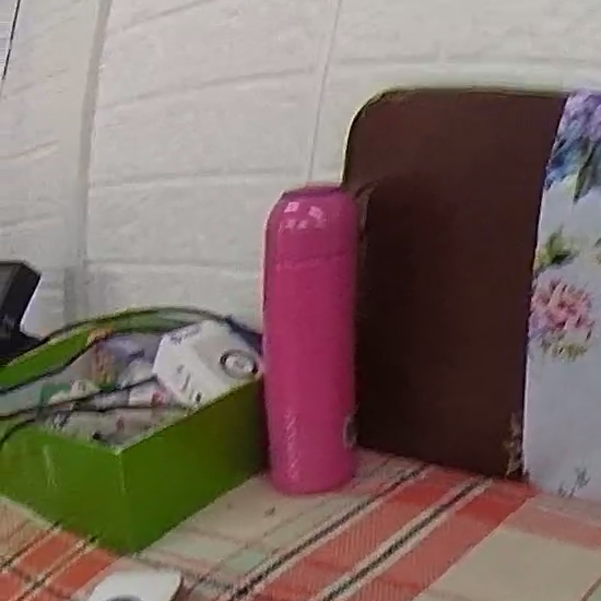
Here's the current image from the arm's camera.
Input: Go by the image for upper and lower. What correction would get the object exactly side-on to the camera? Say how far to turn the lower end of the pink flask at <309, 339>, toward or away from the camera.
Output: Turn it 12° toward the camera.
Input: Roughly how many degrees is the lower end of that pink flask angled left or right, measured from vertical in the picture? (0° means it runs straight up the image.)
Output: 3° left.
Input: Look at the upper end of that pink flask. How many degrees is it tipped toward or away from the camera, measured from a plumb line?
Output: 5° away.
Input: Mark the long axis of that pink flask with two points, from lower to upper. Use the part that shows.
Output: <309, 495> and <323, 184>
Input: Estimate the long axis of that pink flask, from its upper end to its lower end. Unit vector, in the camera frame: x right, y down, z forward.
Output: (0.01, 0.99, 0.16)
